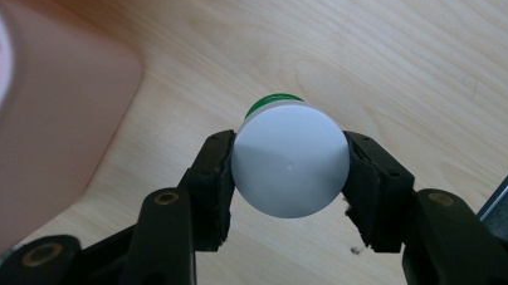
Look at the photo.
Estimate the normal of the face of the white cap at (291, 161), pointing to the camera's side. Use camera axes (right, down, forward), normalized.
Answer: (-0.02, 0.22, -0.97)
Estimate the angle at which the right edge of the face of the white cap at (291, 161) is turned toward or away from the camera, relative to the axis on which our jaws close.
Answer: 0°
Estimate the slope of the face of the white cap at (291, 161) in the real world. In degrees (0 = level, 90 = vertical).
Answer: 1°
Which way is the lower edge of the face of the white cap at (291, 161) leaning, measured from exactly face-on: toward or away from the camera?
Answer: away from the camera
